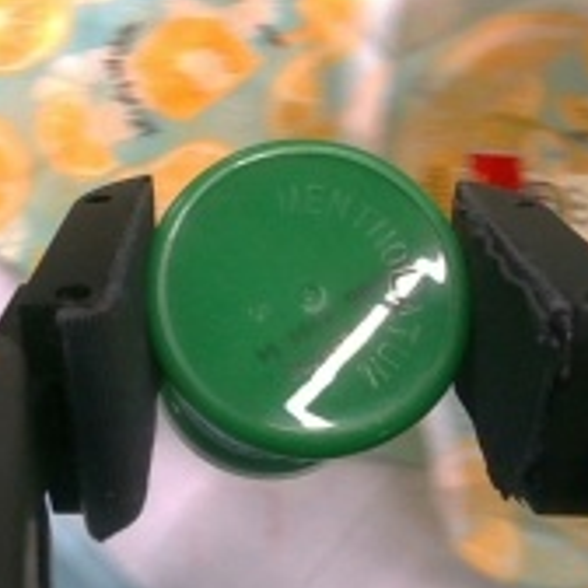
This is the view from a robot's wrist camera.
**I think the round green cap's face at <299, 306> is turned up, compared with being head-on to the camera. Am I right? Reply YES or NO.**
YES

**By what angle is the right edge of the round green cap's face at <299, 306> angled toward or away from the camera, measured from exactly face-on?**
8 deg away

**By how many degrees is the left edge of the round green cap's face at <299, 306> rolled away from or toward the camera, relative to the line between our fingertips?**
5 deg toward

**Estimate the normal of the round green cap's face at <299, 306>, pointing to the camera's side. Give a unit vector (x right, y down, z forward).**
[0.13, -0.29, -0.95]

